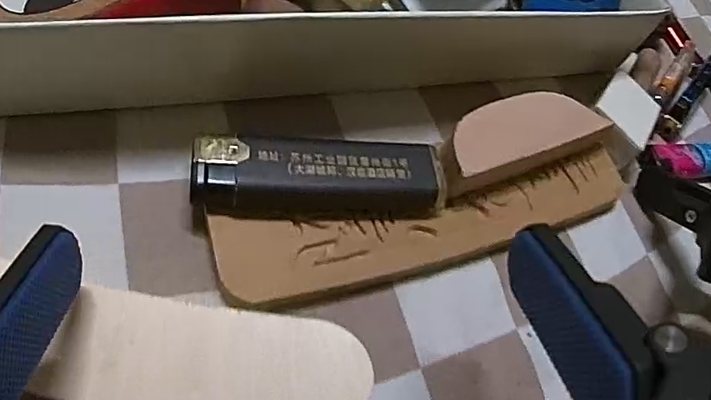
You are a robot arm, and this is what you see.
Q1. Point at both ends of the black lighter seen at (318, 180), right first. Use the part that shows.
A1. (445, 179) and (190, 177)

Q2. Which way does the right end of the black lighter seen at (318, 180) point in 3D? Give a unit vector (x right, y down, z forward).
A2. (0.95, -0.01, 0.30)

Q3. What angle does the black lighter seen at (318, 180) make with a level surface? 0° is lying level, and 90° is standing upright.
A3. 0 deg

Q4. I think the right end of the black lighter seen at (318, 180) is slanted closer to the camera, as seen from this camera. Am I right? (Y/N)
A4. N

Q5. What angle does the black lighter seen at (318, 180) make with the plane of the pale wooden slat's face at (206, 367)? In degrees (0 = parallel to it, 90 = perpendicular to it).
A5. 3 deg

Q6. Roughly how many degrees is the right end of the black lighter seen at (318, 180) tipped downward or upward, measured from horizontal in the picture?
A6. 0 deg

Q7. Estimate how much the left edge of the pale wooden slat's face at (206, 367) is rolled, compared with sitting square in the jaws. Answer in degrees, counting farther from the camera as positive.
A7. -11

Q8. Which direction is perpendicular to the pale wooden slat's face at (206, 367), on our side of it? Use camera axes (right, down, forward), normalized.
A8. (0.31, -0.42, -0.85)

